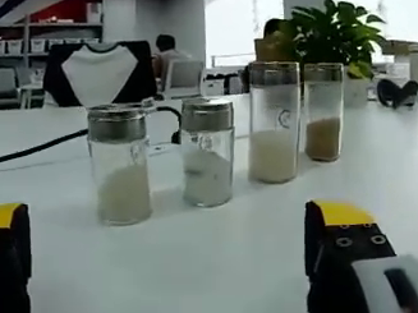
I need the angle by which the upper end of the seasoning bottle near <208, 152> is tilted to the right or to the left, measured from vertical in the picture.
1° to the right
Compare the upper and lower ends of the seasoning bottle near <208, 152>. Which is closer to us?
the upper end
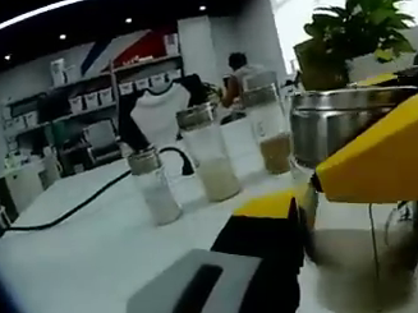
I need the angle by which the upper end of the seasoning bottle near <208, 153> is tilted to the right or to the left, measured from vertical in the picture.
19° to the left
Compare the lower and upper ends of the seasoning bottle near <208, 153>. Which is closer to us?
the upper end
